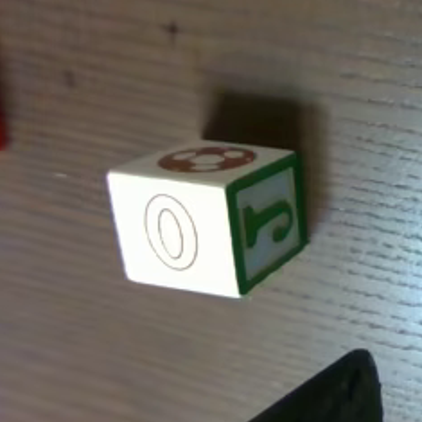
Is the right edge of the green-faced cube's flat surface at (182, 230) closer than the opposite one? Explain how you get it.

Normal (right, down, forward): x=-0.60, y=0.32, z=-0.73
Result: yes

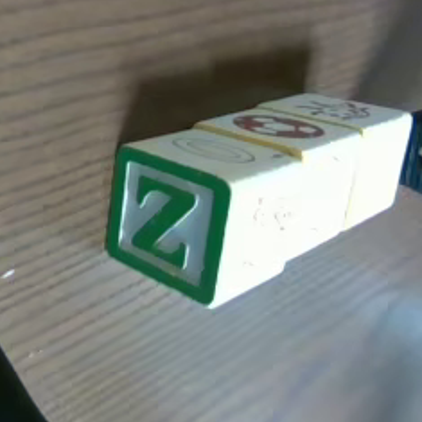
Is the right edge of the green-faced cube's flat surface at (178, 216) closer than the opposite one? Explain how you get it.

Normal (right, down, forward): x=-0.58, y=0.18, z=-0.80
Result: yes

